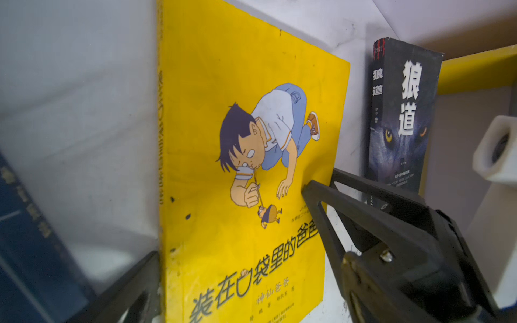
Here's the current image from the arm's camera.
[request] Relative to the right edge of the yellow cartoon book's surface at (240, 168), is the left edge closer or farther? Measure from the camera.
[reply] Closer
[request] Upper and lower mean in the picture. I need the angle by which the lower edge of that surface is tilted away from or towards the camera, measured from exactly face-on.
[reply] 11° away
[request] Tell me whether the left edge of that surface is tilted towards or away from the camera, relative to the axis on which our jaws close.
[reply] Towards
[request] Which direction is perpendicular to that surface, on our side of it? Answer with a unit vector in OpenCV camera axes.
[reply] [0.61, 0.13, -0.78]
